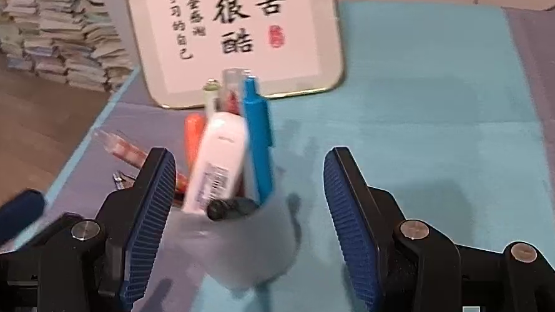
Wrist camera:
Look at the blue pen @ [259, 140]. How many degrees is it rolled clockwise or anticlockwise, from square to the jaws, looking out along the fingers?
Anticlockwise by 7°.
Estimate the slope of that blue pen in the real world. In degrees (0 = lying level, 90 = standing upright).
64°.
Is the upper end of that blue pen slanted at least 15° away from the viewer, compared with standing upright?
Yes.
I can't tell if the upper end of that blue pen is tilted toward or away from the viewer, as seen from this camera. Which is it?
Toward.
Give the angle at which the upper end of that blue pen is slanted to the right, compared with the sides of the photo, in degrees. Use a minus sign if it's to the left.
-7
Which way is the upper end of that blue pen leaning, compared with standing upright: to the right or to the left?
Right.
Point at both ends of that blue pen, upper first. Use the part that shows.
[251, 76] and [267, 203]
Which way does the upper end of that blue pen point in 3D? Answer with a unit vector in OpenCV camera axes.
x=-0.09, y=-0.87, z=-0.48
